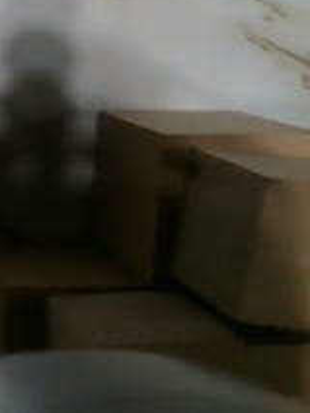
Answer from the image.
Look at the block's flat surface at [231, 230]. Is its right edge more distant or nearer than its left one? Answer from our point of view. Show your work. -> Normal (right, down, forward): (-0.89, -0.03, -0.46)
Result: nearer
